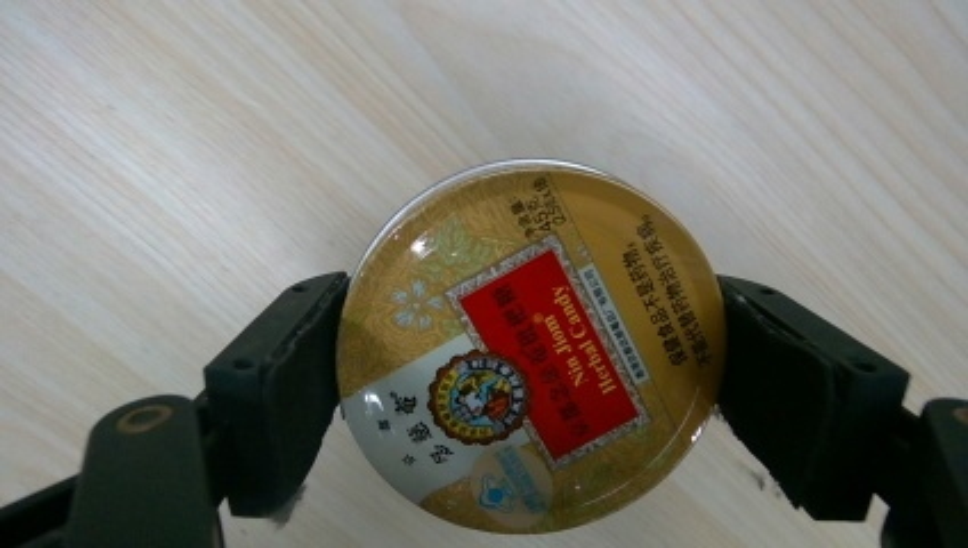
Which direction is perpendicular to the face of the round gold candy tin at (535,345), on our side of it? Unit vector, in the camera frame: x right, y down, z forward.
[0.08, 0.22, -0.97]
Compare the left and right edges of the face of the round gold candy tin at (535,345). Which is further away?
The right edge
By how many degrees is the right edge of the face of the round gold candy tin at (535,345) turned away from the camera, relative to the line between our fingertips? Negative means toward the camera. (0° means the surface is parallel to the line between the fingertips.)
4
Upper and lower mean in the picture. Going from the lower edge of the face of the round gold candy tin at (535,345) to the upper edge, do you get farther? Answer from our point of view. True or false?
False
